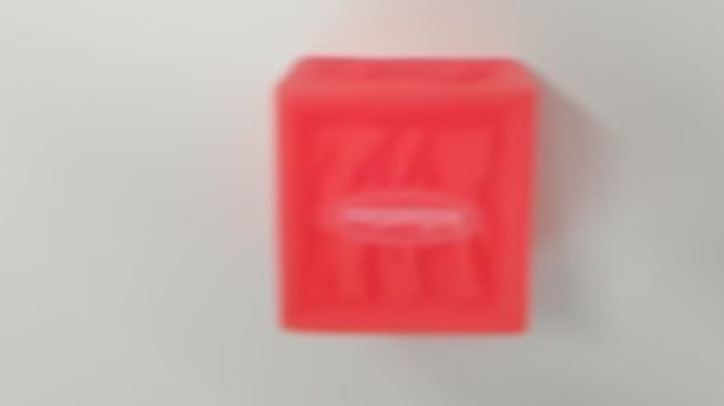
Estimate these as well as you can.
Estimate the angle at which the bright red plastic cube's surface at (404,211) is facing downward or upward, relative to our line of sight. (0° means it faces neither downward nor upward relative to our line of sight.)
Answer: 10° down
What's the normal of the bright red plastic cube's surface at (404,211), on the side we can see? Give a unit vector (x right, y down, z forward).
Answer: [-0.02, 0.17, -0.99]
